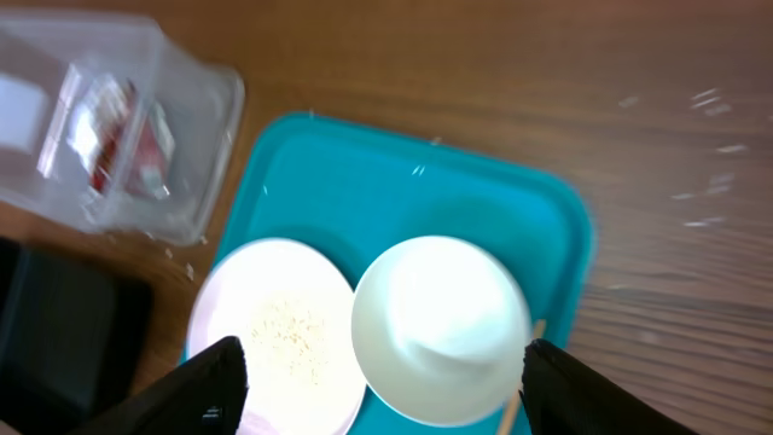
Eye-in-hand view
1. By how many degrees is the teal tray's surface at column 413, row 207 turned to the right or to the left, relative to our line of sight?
18 deg left
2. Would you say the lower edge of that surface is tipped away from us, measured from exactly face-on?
no
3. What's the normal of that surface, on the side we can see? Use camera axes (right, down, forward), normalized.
[-0.38, -0.13, -0.92]
